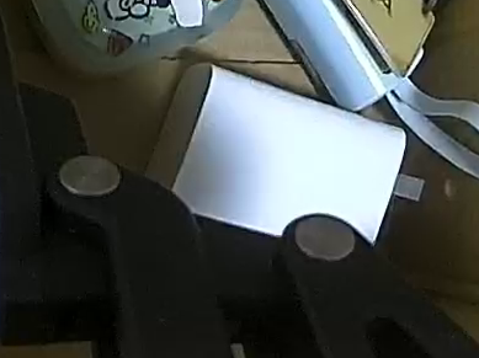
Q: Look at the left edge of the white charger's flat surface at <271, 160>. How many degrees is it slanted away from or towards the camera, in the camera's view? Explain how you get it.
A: Normal (right, down, forward): (0.33, 0.09, -0.94)
Result: towards the camera by 22°
